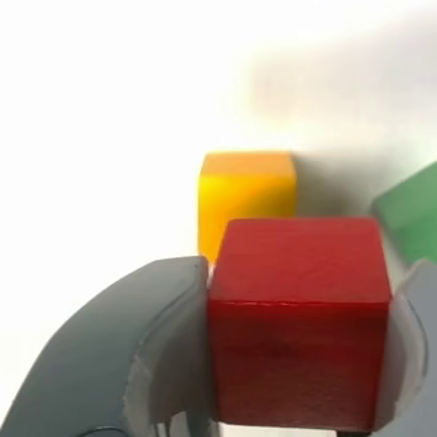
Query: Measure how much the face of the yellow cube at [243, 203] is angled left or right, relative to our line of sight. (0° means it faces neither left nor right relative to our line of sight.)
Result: 0°
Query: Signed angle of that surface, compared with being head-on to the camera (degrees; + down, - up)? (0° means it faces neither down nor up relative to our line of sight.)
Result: 18
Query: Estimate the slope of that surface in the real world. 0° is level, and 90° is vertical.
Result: 2°
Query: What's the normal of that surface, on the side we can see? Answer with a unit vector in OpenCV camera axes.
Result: x=-0.04, y=0.33, z=-0.94
